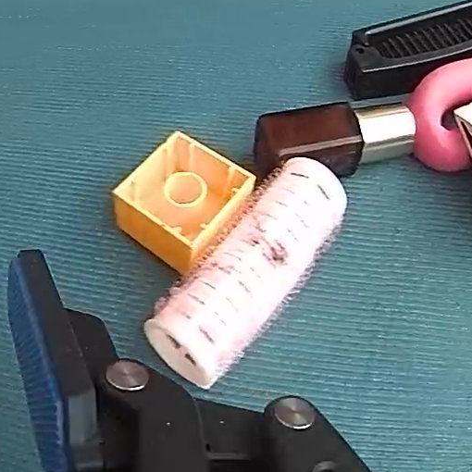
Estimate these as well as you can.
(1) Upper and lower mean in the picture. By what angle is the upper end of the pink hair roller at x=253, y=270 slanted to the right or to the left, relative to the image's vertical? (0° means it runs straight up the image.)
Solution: Right by 38°
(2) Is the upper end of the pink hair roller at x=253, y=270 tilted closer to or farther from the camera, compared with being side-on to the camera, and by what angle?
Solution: Farther by 29°
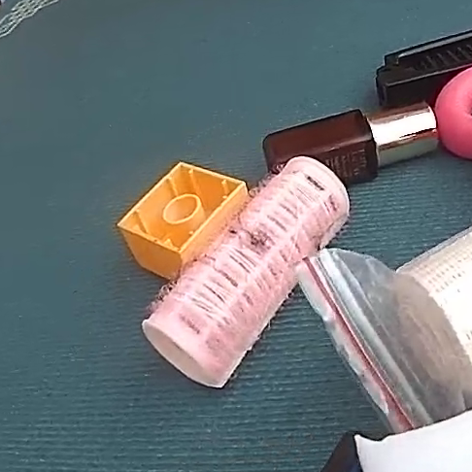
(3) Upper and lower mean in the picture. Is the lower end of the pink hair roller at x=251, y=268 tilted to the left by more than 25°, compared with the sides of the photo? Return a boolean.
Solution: True
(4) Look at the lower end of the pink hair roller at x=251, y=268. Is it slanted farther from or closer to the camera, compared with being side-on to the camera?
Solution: Closer
